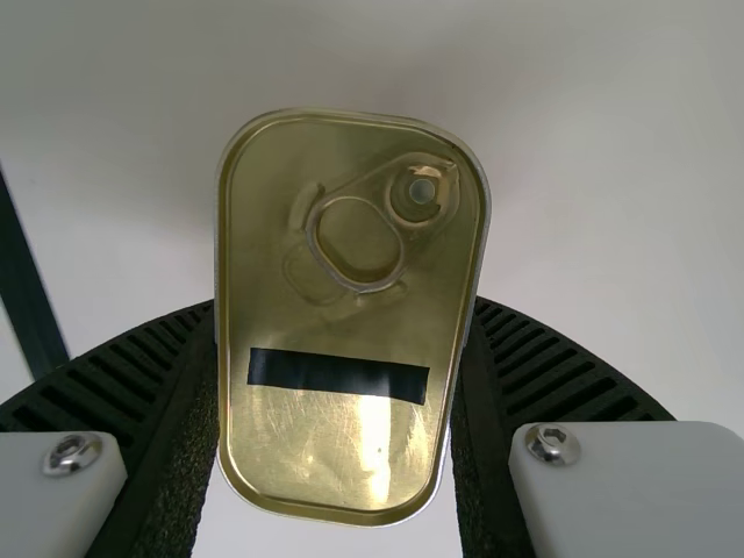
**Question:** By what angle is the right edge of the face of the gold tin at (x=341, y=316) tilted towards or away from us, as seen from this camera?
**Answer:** towards by 6 degrees

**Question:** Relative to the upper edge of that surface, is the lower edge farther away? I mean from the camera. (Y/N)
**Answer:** Y

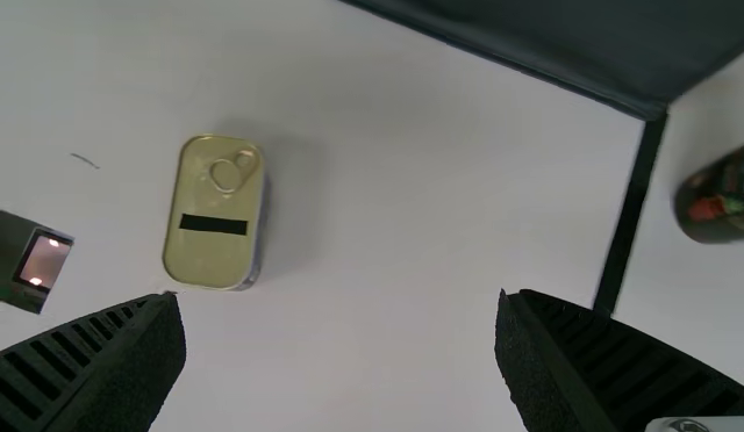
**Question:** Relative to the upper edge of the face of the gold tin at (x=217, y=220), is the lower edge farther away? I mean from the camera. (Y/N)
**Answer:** N

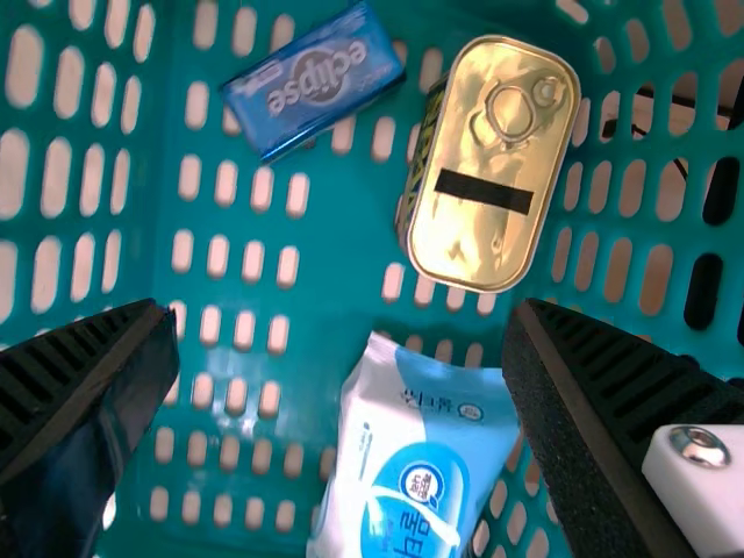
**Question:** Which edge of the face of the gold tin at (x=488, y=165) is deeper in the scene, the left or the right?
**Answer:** right

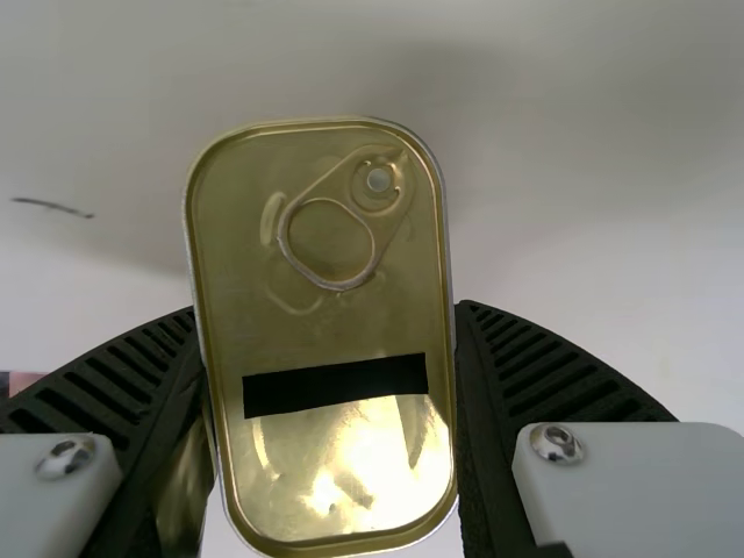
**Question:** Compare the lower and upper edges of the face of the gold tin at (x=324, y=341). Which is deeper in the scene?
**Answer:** lower

